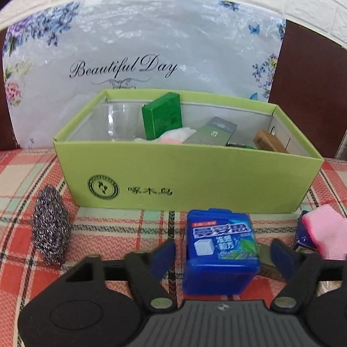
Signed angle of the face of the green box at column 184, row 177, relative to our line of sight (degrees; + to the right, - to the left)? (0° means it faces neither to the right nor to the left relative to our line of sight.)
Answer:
0
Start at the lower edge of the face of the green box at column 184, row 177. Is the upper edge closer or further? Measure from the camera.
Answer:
closer
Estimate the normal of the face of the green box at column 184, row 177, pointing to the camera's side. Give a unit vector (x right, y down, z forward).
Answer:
[-0.04, 0.65, -0.76]
